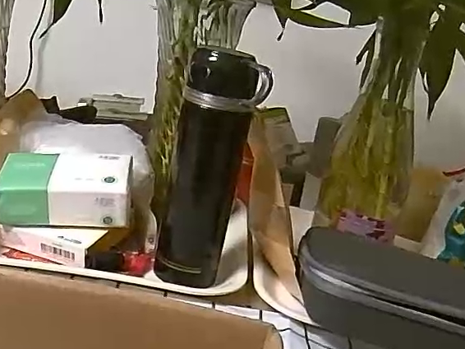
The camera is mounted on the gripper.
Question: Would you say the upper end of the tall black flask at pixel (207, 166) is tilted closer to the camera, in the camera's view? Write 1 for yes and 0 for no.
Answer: 1

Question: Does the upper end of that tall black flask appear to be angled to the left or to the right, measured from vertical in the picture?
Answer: Right

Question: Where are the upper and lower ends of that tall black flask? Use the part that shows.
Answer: (231, 50) and (181, 285)

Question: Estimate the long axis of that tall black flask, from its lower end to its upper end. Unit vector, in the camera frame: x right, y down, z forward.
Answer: (0.22, -0.92, -0.31)

